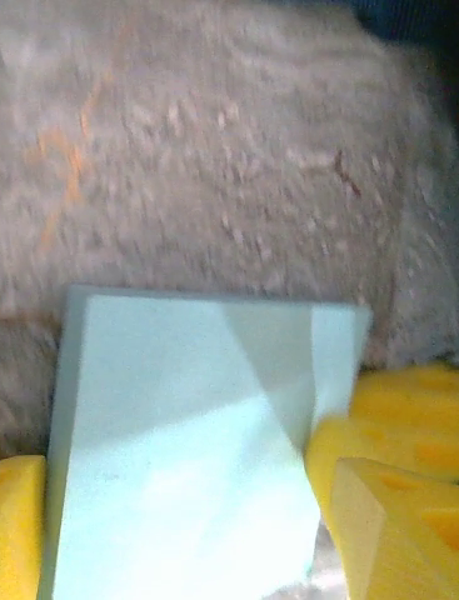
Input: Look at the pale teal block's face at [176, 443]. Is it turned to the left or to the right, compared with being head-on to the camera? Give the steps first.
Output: Normal (right, down, forward): [0.61, 0.19, -0.77]
Result: Right.
